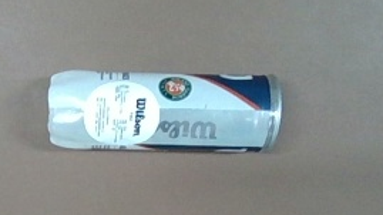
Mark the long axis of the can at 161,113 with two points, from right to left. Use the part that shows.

280,116 and 48,111

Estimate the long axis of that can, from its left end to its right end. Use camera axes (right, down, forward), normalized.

x=0.99, y=0.04, z=0.15

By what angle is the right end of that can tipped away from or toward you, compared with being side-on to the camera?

6° away

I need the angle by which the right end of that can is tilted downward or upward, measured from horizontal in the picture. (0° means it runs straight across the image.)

1° down

